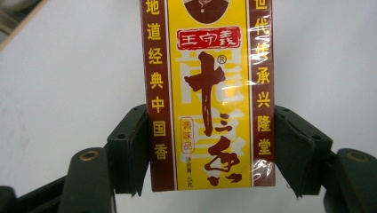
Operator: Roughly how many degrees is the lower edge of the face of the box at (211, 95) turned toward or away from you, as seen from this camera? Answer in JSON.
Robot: {"direction": "away", "degrees": 3}
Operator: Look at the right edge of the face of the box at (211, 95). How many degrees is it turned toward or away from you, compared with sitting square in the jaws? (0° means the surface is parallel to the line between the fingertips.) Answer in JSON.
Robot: {"direction": "none", "degrees": 0}
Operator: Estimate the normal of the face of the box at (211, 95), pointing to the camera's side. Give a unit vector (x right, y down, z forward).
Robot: [0.01, 0.11, -0.99]
